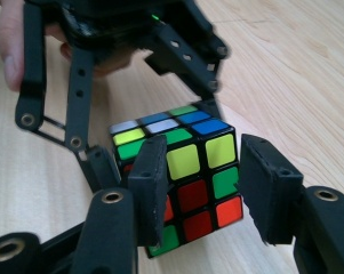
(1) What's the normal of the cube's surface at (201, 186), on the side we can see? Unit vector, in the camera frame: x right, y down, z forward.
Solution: x=0.31, y=0.24, z=-0.92
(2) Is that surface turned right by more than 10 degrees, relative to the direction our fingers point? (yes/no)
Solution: yes
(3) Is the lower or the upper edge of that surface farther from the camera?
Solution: the lower edge
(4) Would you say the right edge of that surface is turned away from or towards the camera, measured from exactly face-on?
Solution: away from the camera
